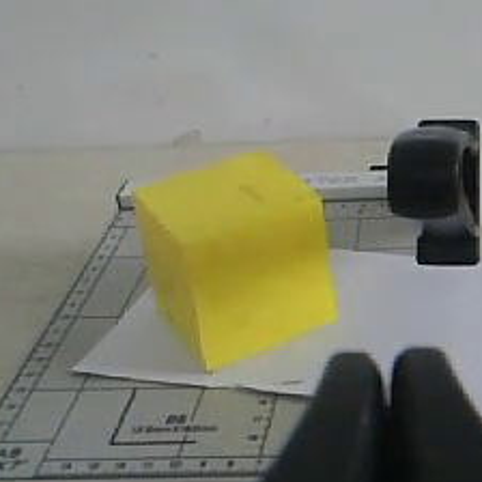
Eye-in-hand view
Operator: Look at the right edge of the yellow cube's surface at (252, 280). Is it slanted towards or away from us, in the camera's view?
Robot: Away
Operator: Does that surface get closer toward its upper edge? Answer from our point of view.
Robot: Yes
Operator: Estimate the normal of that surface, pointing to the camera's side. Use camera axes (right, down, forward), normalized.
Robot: (0.40, 0.40, -0.82)
